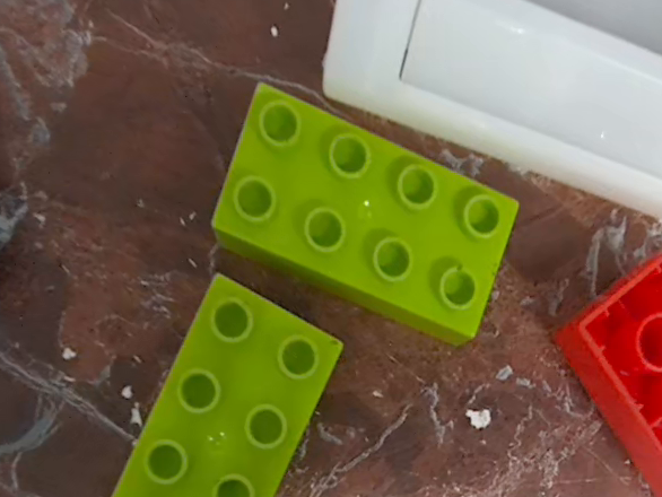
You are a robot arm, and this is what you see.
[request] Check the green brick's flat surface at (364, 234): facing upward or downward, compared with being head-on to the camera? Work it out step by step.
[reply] Normal (right, down, forward): (0.06, -0.21, -0.98)
Result: Up
